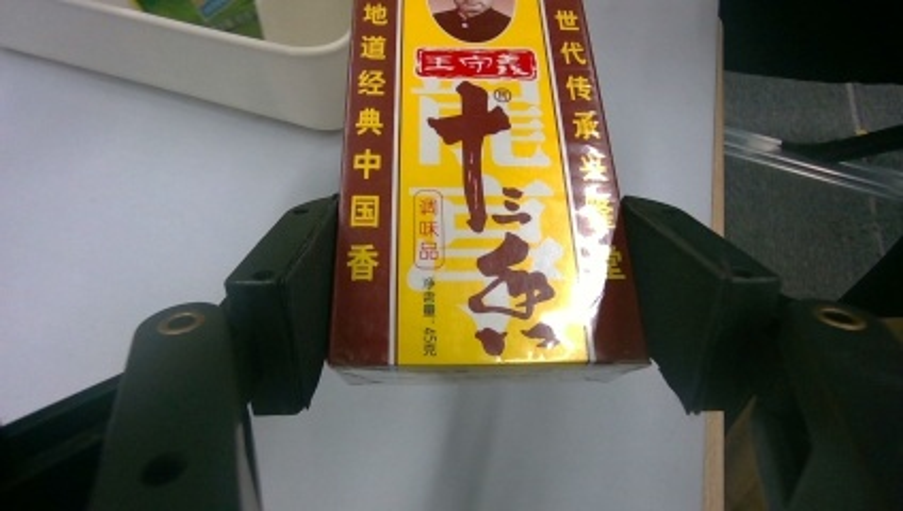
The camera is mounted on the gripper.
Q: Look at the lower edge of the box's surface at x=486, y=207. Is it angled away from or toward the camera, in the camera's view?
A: Toward the camera.
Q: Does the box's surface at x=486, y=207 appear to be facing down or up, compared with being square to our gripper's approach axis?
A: Up.
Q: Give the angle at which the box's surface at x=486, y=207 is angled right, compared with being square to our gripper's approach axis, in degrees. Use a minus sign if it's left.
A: 4
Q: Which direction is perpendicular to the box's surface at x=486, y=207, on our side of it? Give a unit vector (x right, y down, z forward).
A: x=0.06, y=-0.38, z=-0.92
